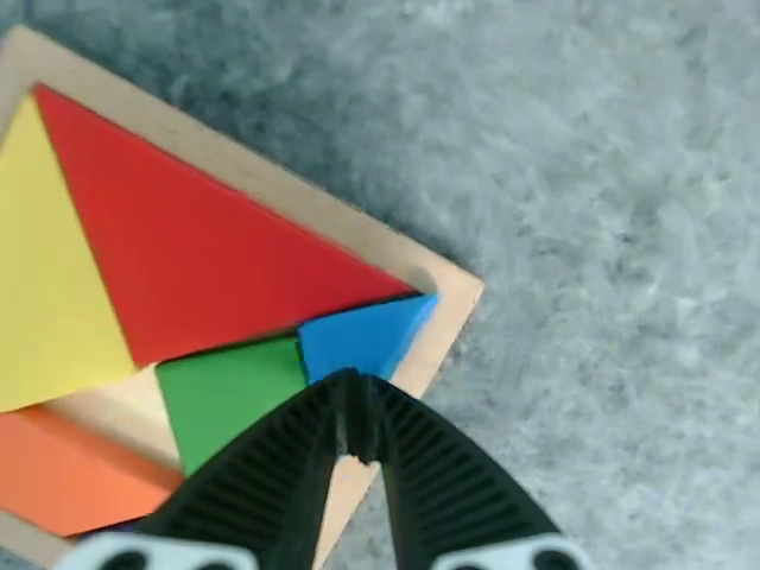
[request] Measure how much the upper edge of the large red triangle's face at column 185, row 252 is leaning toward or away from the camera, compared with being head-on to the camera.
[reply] toward by 7°
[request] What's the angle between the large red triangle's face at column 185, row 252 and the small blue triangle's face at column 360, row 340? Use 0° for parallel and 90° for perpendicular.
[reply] 5°
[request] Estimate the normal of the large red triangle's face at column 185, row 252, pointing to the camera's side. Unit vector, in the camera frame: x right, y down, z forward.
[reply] (-0.05, 0.16, -0.99)
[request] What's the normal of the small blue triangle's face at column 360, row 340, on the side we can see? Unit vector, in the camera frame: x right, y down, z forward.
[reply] (0.02, 0.21, -0.98)
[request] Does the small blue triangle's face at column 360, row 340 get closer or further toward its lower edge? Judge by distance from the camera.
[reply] further
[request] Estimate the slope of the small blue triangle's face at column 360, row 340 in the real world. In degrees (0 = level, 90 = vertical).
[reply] 5°
